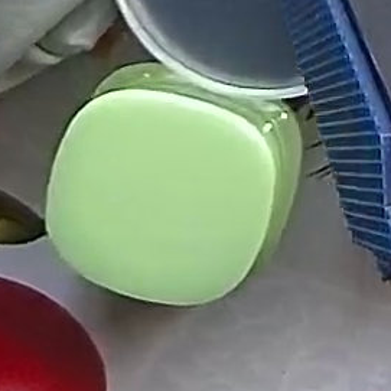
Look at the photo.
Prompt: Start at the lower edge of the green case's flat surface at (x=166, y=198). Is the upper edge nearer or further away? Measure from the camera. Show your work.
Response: Normal (right, down, forward): x=-0.15, y=0.19, z=-0.97
Result: nearer

